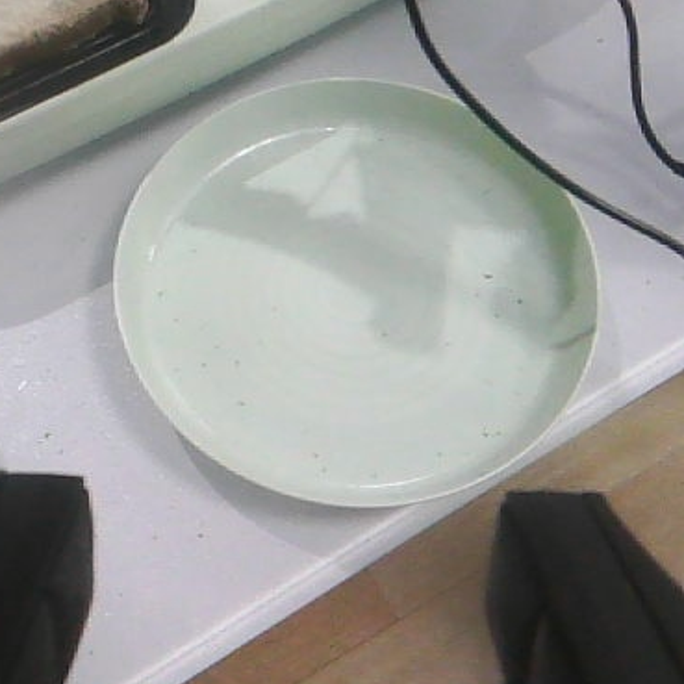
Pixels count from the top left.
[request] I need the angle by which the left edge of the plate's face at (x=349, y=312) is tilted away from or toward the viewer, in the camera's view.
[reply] 6 degrees toward
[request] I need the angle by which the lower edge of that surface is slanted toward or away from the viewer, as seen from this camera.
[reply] 27 degrees toward
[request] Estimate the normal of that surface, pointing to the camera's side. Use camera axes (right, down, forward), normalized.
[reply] x=0.08, y=-0.42, z=-0.91
